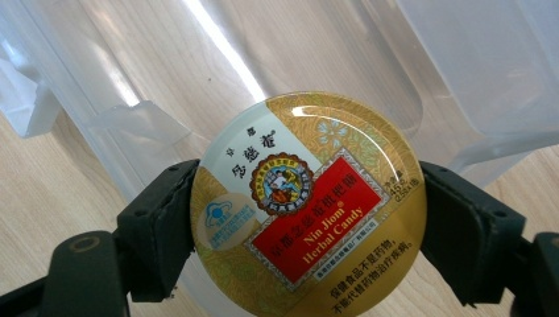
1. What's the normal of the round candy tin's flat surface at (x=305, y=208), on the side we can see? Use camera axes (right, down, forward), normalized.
x=-0.01, y=0.07, z=-1.00
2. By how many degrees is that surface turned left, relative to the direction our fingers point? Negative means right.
1
